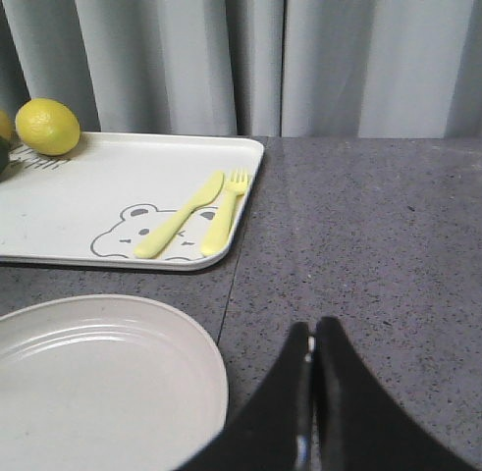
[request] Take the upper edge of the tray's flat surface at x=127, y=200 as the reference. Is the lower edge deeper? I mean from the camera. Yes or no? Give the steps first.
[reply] Normal (right, down, forward): [-0.08, -0.83, -0.55]
Result: No.
